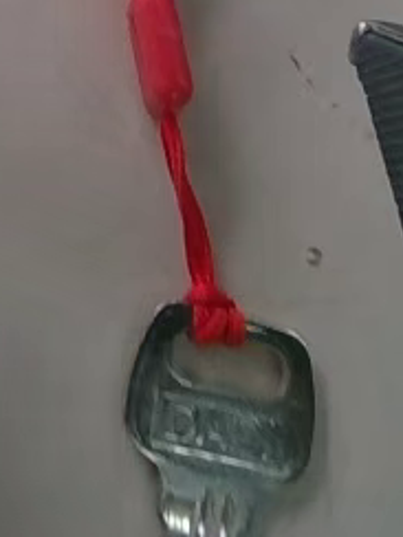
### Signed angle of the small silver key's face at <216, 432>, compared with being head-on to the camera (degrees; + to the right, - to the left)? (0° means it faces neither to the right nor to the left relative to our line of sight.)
17

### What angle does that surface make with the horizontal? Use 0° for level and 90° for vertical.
2 deg

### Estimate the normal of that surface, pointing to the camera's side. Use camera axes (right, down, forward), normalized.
x=0.28, y=-0.14, z=-0.95

